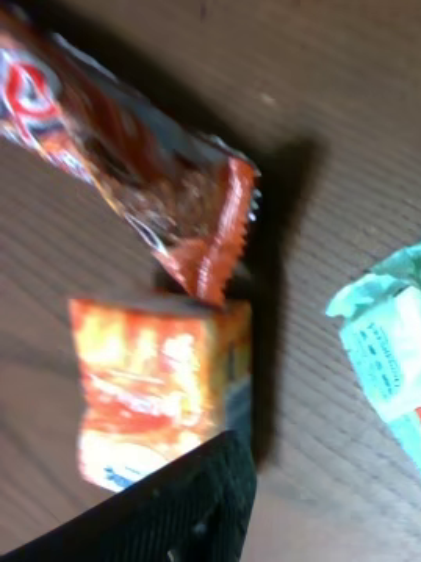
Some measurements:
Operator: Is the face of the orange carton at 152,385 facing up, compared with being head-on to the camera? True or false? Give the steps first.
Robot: Normal (right, down, forward): x=-0.63, y=0.22, z=-0.75
Result: False
